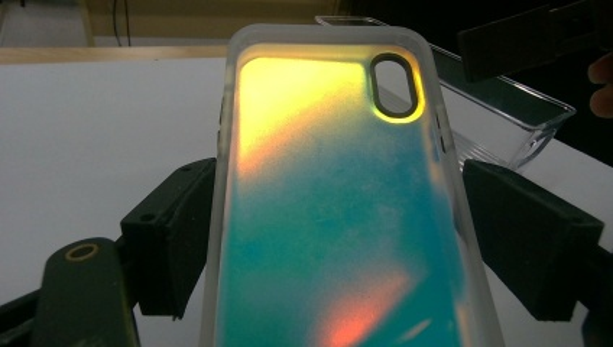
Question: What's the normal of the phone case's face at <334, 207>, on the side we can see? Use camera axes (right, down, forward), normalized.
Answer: [-0.01, -0.34, -0.94]

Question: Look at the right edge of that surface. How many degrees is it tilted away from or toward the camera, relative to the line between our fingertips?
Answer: 1 degree toward

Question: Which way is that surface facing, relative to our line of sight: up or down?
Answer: up

